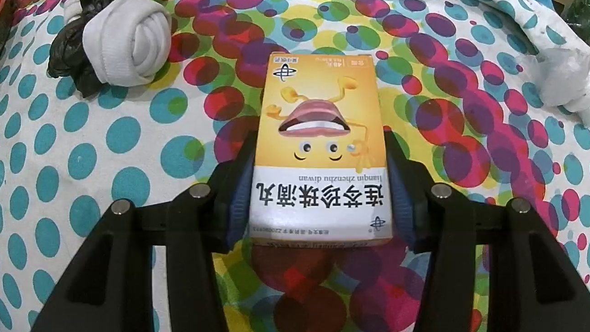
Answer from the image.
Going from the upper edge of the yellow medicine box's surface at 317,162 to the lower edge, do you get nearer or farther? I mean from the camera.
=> nearer
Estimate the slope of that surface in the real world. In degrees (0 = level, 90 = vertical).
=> 4°
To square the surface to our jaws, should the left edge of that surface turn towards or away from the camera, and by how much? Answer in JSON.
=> {"turn": "none", "degrees": 0}
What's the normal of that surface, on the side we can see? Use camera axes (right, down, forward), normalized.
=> [-0.06, -0.32, -0.95]
